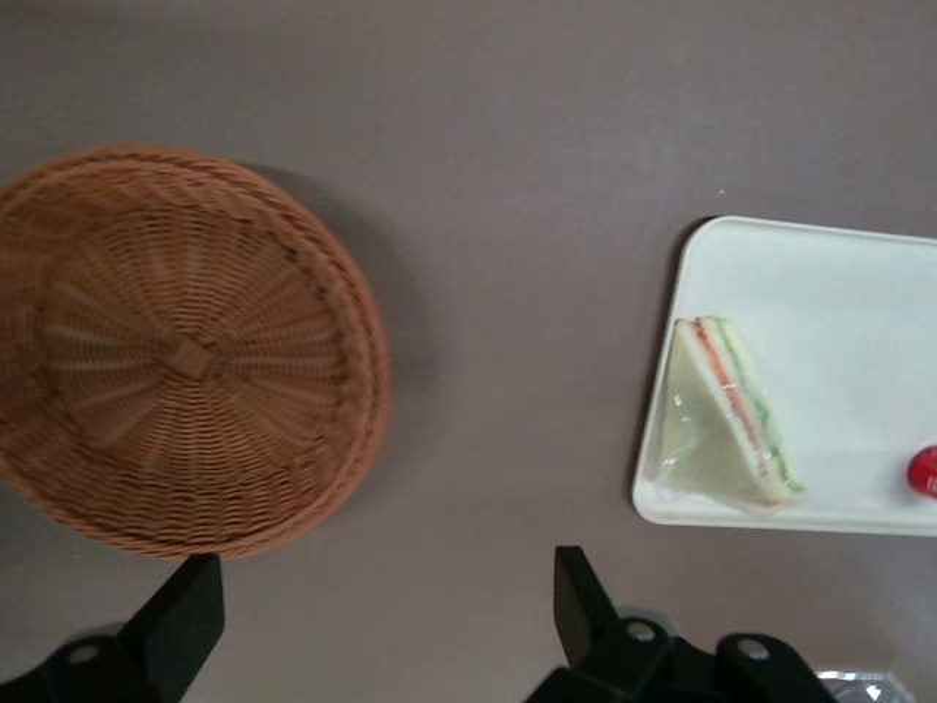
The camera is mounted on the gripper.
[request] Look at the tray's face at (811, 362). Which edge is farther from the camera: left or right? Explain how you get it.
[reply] Normal (right, down, forward): x=0.09, y=0.28, z=-0.96
Result: The right edge
